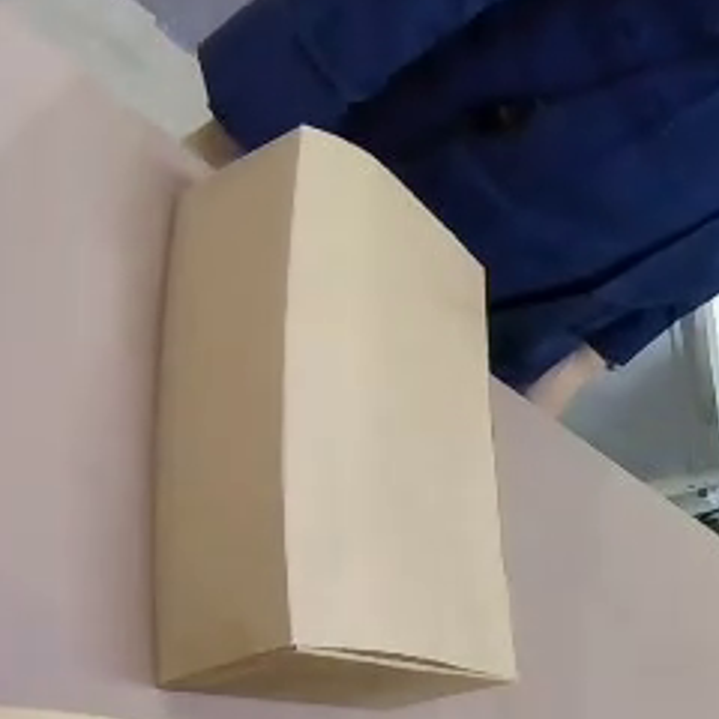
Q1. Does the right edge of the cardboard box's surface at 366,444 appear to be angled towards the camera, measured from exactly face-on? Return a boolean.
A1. False

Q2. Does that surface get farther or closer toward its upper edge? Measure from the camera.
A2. Farther.

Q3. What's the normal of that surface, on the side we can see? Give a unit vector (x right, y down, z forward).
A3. [0.77, -0.30, -0.56]

